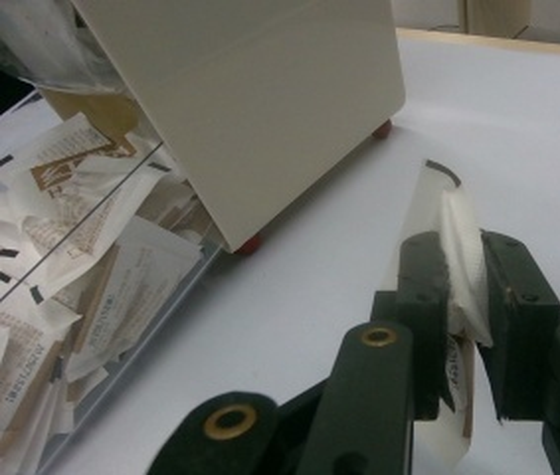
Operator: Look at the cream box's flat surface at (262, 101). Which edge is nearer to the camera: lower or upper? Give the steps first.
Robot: Normal (right, down, forward): (0.64, 0.33, -0.69)
Result: Upper.
